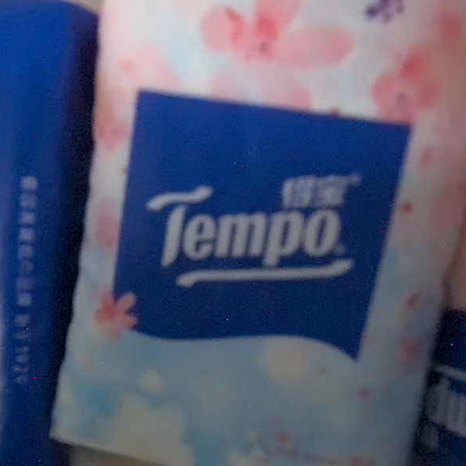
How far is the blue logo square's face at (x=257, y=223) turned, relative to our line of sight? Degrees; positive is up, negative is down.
-6
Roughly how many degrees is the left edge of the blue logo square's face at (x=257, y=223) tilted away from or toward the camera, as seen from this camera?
4° toward.
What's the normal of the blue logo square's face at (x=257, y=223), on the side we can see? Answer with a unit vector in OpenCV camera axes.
[0.02, 0.13, -0.99]
